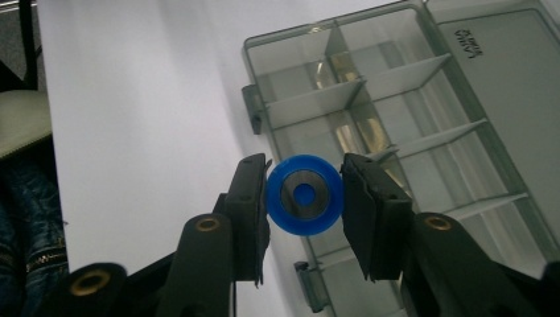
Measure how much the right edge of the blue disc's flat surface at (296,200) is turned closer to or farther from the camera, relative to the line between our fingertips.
1° closer to the camera

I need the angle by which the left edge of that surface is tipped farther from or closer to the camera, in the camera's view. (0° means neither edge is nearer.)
3° closer to the camera

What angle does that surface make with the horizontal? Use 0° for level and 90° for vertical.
20°

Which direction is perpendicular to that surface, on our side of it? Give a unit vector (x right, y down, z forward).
x=0.00, y=0.07, z=-1.00

